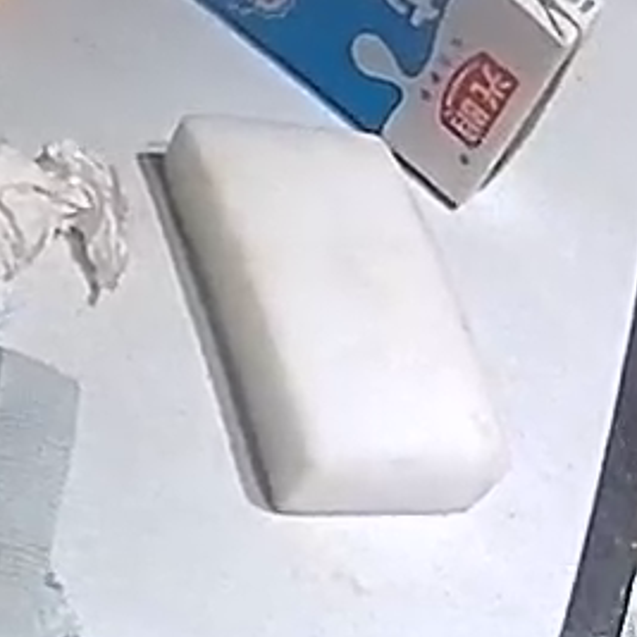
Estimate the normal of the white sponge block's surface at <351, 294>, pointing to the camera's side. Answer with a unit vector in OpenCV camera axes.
x=0.42, y=-0.60, z=-0.68
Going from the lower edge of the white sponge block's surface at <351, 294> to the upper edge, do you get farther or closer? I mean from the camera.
Farther.
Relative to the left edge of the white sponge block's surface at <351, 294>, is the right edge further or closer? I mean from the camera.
Further.
